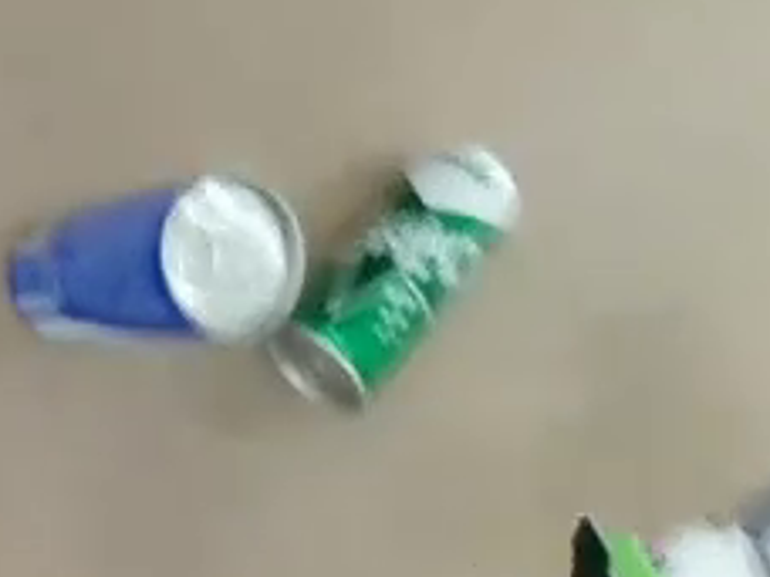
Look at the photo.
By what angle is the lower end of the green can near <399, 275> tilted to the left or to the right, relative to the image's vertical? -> To the left by 40 degrees.
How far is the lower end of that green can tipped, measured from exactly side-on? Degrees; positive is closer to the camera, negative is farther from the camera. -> 30
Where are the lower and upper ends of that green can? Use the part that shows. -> <301, 391> and <496, 158>
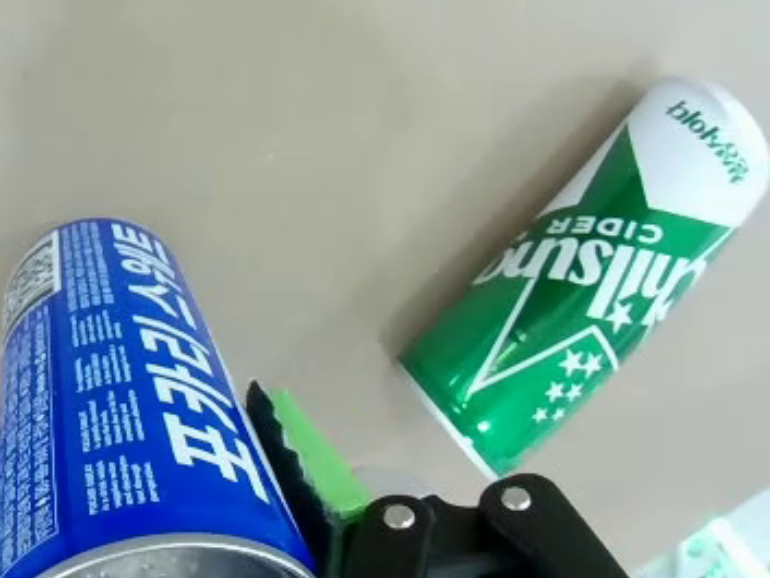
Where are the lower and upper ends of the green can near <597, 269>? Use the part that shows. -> <444, 427> and <731, 98>
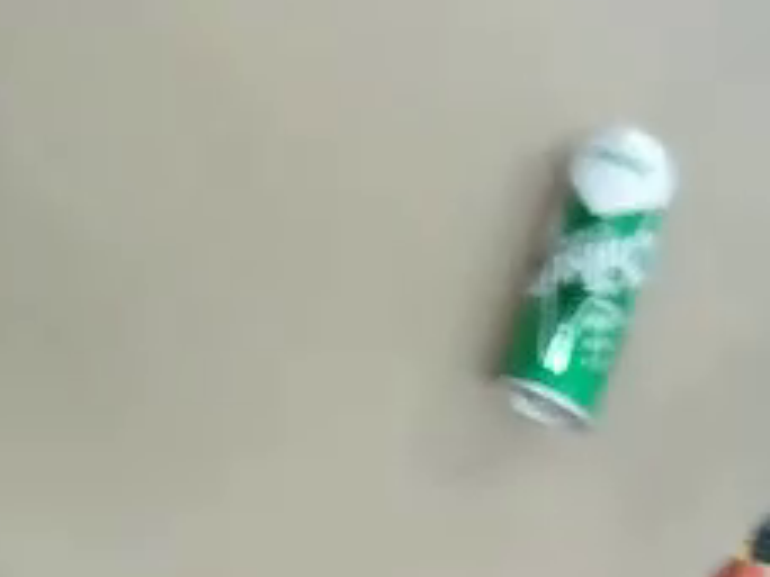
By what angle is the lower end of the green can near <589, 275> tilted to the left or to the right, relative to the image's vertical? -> To the left by 20 degrees.
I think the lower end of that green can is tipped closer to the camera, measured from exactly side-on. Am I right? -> Yes.
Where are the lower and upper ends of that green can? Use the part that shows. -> <534, 419> and <637, 128>
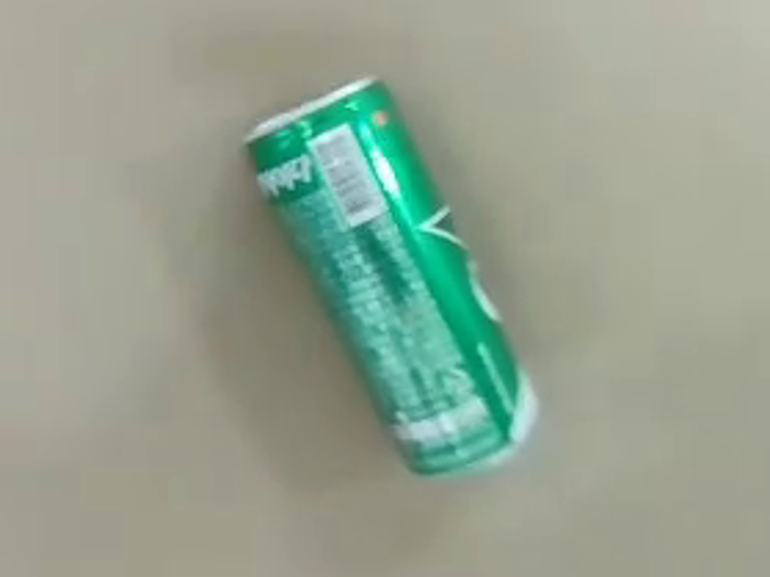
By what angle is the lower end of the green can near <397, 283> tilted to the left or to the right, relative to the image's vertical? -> To the right by 25 degrees.
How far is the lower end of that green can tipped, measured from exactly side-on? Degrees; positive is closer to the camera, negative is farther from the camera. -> -12
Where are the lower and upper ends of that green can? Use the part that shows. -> <486, 468> and <310, 98>
